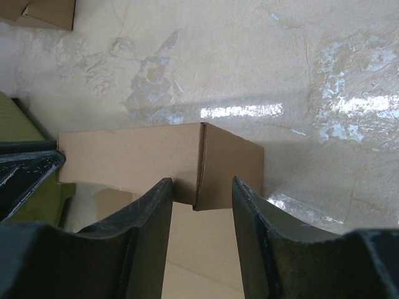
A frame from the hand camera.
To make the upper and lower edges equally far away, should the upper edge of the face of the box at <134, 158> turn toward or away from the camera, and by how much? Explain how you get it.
Normal (right, down, forward): x=-0.61, y=-0.06, z=-0.79
Result: Turn it toward the camera by 3°

